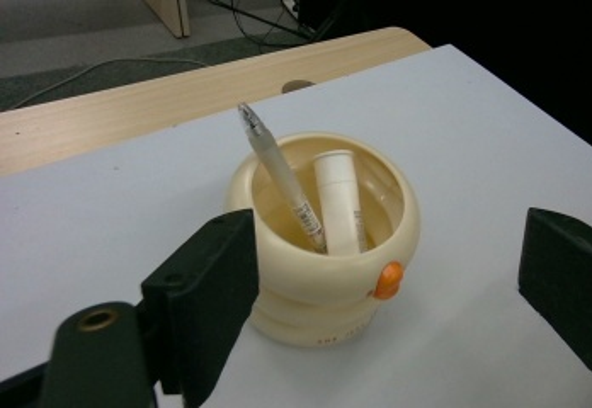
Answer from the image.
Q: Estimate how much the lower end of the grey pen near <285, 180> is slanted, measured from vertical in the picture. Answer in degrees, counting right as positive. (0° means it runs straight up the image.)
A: 31
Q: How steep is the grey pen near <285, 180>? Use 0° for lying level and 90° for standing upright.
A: 50 deg
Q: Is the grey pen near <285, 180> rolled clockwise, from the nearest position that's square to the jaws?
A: No
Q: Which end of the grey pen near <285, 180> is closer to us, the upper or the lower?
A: Upper
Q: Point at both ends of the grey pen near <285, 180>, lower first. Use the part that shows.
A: <327, 250> and <240, 104>
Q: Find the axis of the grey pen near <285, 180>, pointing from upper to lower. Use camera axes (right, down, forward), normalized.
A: x=0.46, y=0.78, z=0.41
